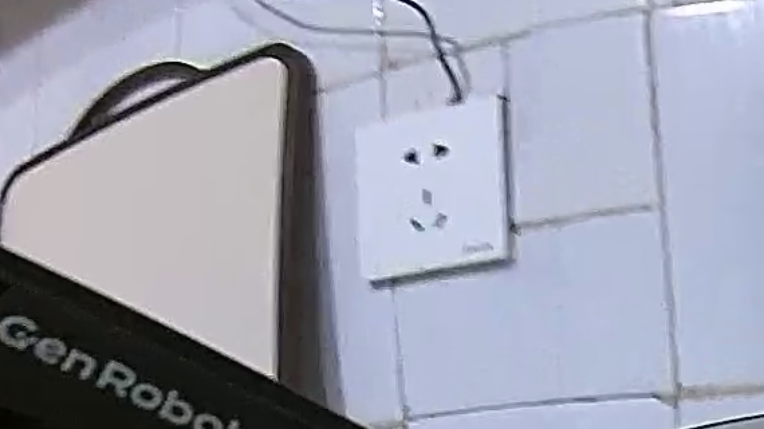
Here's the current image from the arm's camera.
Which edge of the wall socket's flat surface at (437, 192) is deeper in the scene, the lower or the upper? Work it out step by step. Normal (right, down, forward): x=-0.53, y=-0.12, z=-0.84
Result: the upper edge
